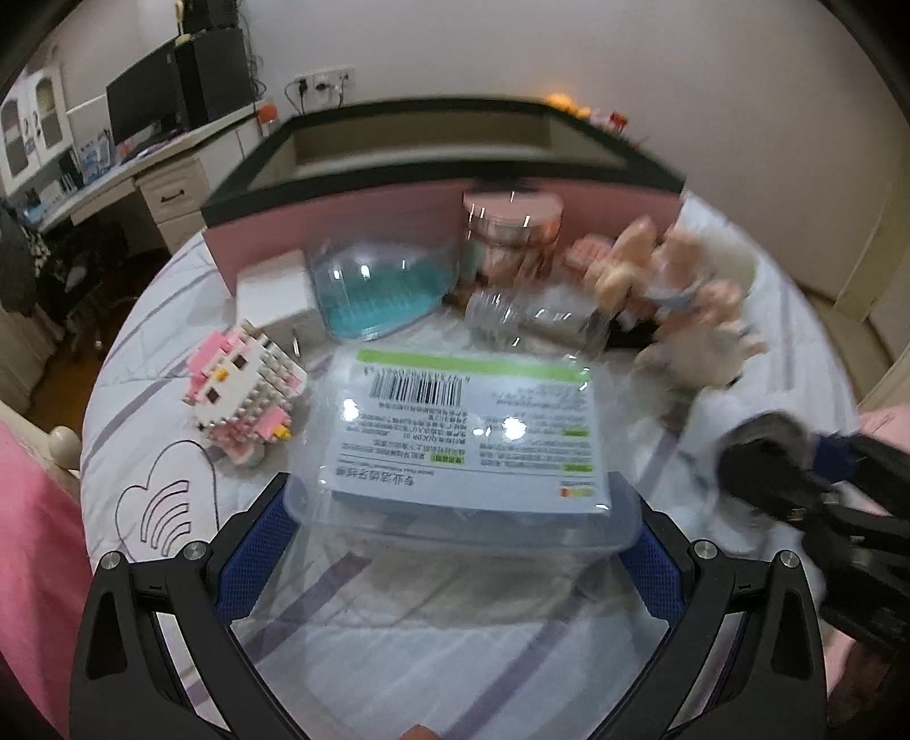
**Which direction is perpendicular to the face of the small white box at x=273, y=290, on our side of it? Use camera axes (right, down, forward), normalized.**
(-0.03, -0.57, -0.82)

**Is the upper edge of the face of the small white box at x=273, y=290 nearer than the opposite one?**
no

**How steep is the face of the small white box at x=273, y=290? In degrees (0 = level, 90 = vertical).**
5°

